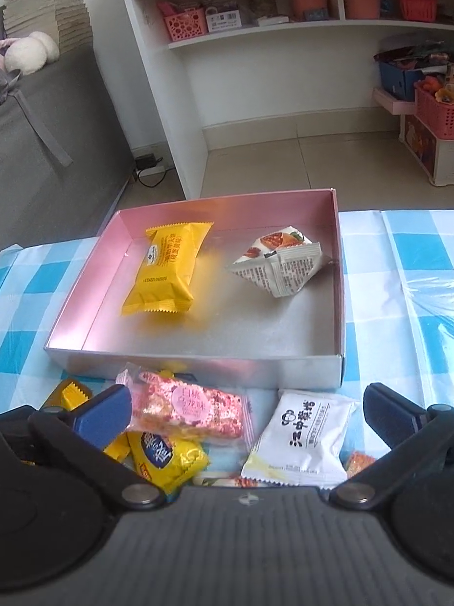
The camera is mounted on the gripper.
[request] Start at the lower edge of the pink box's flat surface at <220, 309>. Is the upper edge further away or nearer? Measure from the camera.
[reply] further away
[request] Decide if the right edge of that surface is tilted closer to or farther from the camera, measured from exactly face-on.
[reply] closer
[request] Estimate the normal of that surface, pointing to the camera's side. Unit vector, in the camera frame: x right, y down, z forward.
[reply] (-0.23, -0.62, -0.75)
